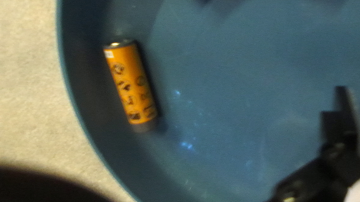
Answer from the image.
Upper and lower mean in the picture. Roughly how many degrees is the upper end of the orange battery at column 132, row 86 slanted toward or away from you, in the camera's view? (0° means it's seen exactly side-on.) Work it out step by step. Ends: upper column 117, row 41; lower column 147, row 130
Axis, lower to upper (right, down, forward): (-0.24, -0.88, -0.41)
Result: Toward by 20°
